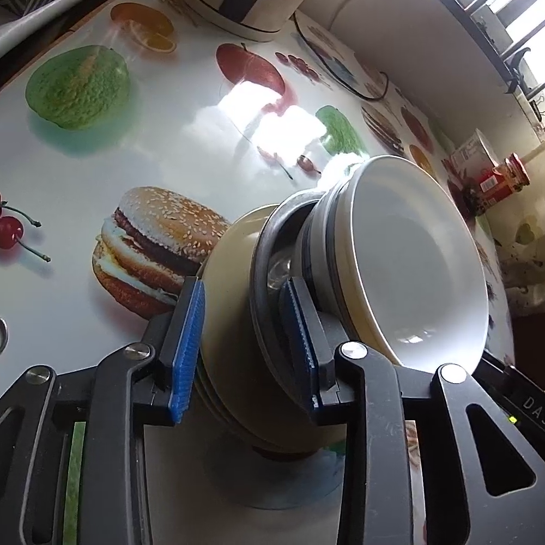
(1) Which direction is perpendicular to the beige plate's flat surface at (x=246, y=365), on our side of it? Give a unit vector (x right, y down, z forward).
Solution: (0.55, -0.26, -0.79)
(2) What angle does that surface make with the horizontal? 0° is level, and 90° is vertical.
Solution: 3°
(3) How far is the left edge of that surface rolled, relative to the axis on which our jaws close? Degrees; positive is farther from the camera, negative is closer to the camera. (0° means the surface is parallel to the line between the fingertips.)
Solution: -28
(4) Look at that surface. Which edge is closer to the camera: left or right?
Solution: Left
